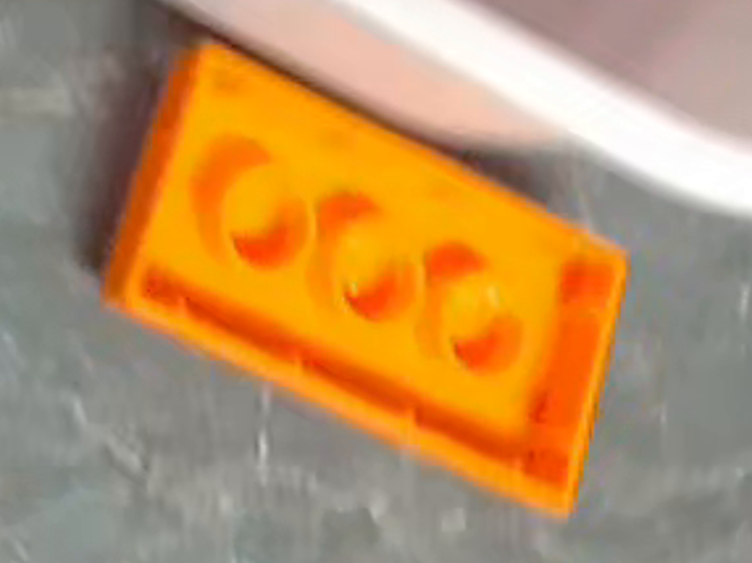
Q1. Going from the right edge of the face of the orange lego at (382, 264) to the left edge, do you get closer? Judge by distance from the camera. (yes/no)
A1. yes

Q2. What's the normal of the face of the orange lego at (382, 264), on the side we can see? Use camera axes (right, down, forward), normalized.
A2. x=0.50, y=0.07, z=-0.86

